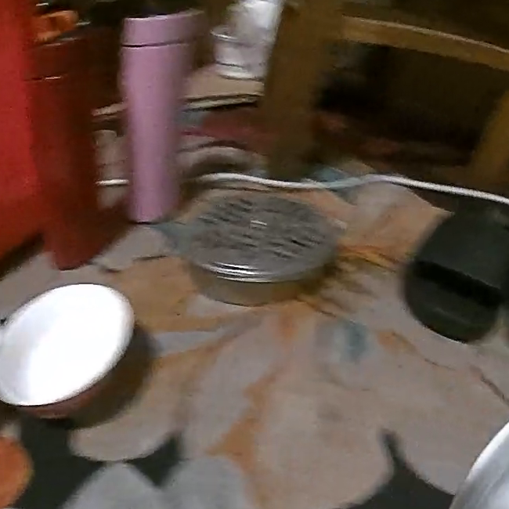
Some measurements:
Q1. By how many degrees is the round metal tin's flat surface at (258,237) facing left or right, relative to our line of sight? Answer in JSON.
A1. {"direction": "right", "degrees": 3}

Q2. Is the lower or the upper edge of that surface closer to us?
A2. lower

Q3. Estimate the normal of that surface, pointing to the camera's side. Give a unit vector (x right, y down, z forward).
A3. [0.02, -0.81, -0.58]

